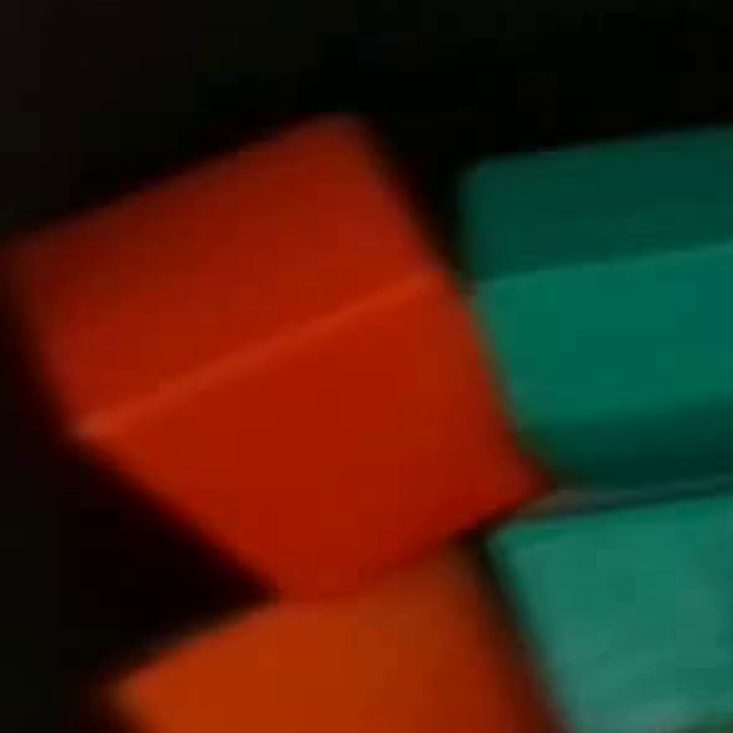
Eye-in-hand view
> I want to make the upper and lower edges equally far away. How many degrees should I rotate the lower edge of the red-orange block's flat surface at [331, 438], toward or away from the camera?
turn it 35 degrees toward the camera
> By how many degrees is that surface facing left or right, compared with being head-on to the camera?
3 degrees right
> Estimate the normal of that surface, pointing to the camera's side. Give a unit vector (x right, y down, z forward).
(0.05, 0.54, -0.84)
